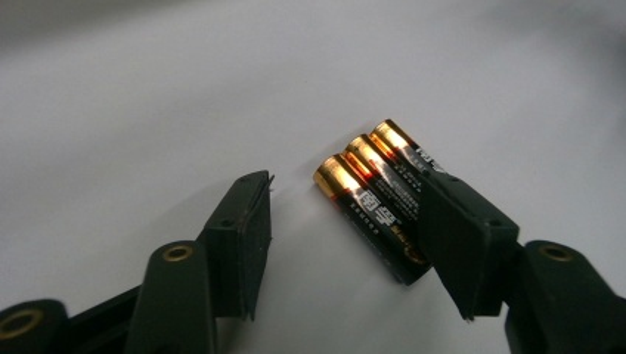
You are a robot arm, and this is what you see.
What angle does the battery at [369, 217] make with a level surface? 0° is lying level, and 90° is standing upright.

1 deg.

